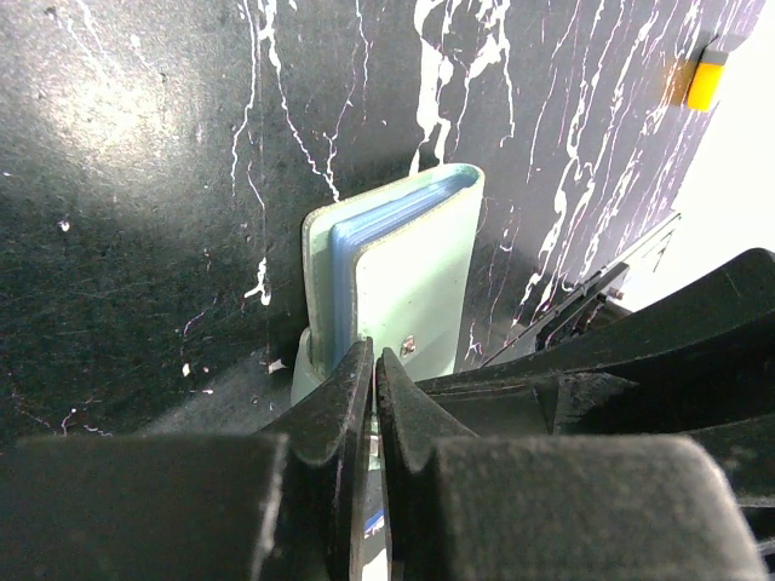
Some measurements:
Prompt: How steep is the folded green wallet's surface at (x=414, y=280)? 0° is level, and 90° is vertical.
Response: 5°

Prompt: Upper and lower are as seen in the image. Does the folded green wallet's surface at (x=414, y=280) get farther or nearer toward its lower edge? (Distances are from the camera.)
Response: Farther

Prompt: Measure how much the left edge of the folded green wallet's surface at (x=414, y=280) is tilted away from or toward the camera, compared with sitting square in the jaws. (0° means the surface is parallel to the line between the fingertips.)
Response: Toward by 50°

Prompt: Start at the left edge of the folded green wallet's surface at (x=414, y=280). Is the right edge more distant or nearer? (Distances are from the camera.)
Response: More distant

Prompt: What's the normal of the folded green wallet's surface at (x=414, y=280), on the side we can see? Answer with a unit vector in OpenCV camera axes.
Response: x=0.77, y=0.36, z=-0.53

